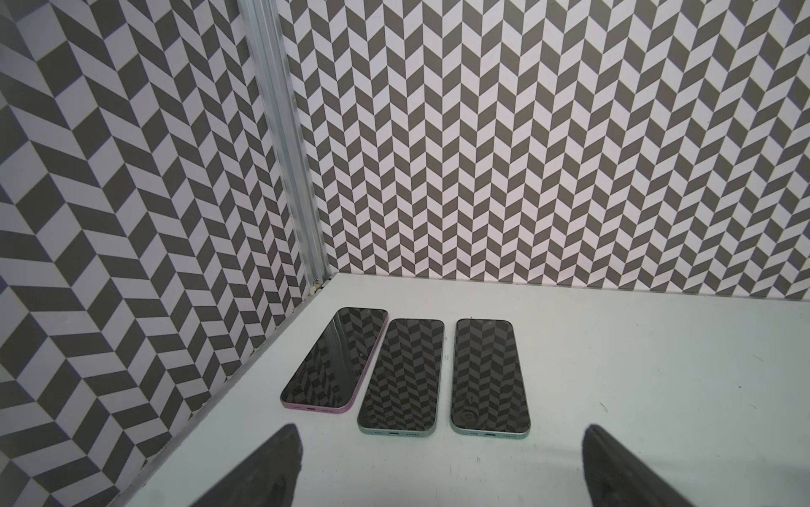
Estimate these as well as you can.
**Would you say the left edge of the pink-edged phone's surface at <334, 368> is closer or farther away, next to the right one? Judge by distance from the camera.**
farther away

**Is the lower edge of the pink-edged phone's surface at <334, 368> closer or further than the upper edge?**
closer

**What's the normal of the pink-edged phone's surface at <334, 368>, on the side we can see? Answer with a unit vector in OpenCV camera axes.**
[-0.08, -0.90, -0.42]

